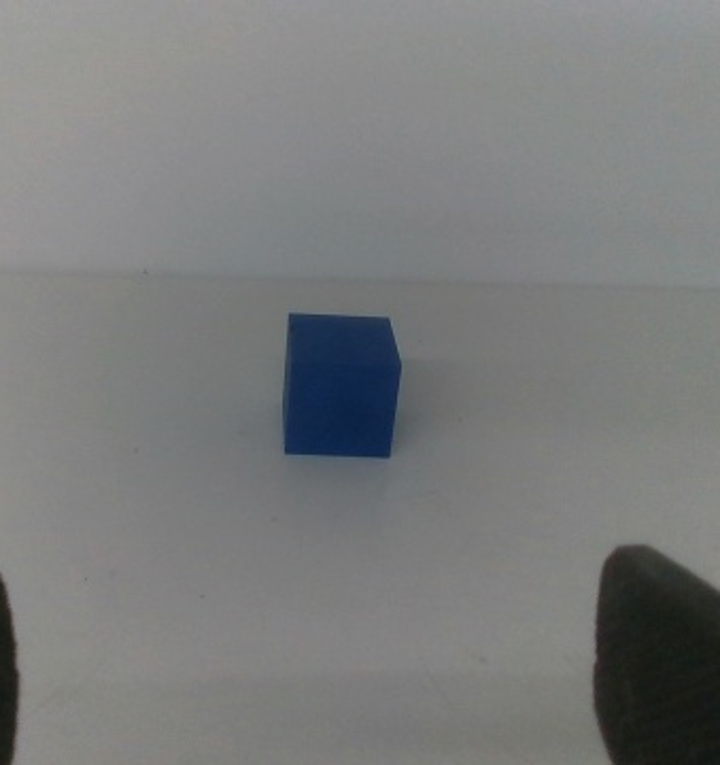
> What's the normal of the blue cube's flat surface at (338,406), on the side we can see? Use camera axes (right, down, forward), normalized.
[0.06, 0.55, -0.84]
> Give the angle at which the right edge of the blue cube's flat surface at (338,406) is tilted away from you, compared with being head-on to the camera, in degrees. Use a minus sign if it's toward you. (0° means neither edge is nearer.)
3
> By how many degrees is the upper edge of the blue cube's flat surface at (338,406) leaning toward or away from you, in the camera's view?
toward me by 35°
